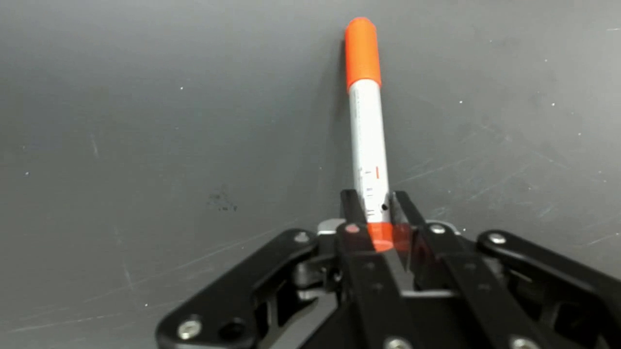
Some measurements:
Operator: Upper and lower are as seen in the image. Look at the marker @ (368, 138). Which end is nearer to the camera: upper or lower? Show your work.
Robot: Ends: upper (358, 17); lower (377, 251)
Axis, lower to upper (right, down, forward): x=0.00, y=-0.90, z=0.43
Result: The lower end
